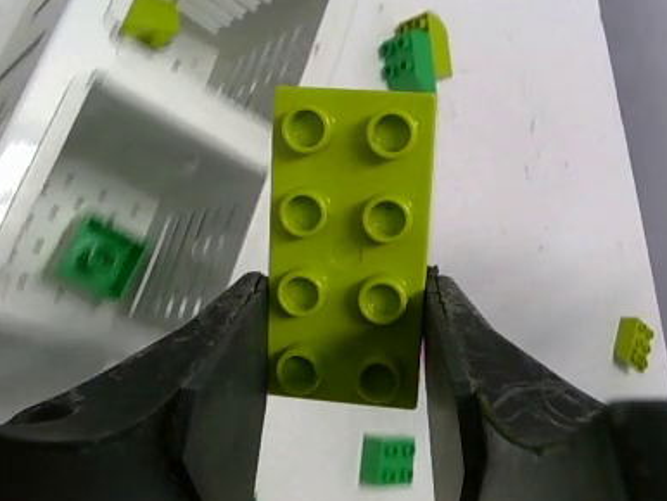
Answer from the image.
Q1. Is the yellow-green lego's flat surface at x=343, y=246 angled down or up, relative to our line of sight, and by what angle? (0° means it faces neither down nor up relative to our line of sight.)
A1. Down by 8°.

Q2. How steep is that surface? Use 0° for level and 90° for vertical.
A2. 48°.

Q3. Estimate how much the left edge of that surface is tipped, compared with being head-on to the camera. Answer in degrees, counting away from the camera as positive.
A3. 8

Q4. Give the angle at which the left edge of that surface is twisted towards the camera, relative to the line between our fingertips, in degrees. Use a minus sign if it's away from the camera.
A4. -5

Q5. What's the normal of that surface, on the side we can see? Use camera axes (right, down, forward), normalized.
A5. [-0.15, 0.14, -0.98]

